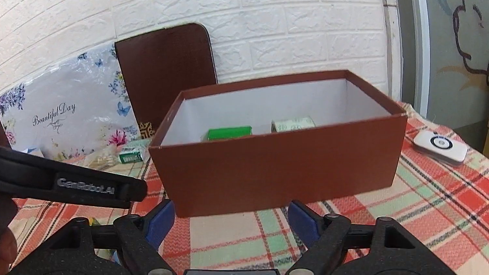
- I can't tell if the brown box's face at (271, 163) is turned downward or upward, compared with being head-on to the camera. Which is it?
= Downward
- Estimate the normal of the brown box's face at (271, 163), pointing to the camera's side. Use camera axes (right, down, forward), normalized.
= (0.03, 0.52, -0.85)
